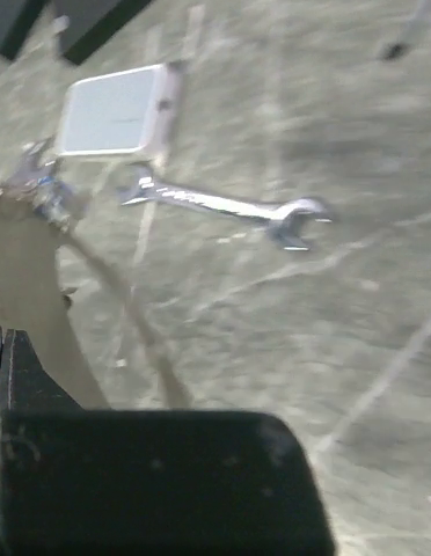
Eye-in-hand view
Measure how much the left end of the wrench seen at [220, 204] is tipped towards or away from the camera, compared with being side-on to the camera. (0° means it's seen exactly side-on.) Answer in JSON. {"direction": "away", "degrees": 34}
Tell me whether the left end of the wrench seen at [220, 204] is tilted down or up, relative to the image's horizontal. up
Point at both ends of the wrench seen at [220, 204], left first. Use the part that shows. [121, 180] and [330, 231]
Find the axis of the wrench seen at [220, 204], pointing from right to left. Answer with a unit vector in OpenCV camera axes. [-0.80, -0.32, 0.51]
